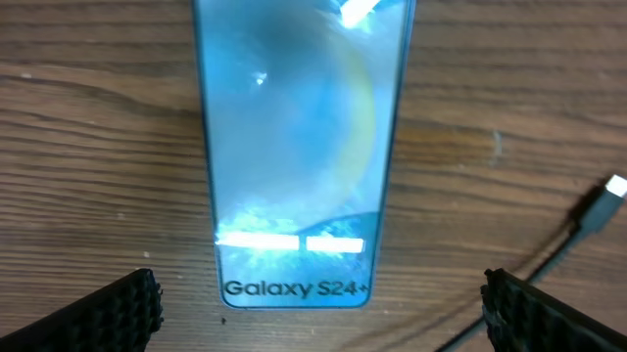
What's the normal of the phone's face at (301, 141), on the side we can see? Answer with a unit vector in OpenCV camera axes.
(0.04, 0.39, -0.92)
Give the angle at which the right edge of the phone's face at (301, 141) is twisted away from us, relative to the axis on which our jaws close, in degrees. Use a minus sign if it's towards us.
3
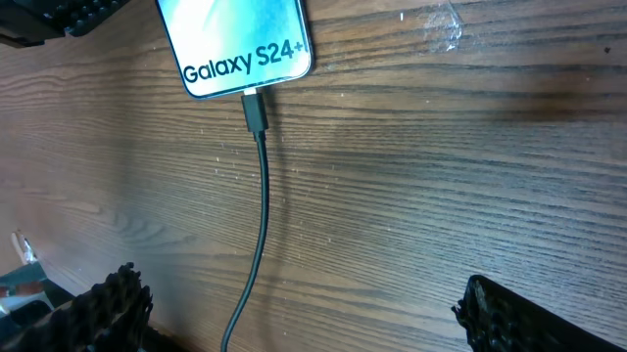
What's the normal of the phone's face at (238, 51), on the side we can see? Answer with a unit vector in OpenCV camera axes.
(-0.38, 0.40, -0.84)
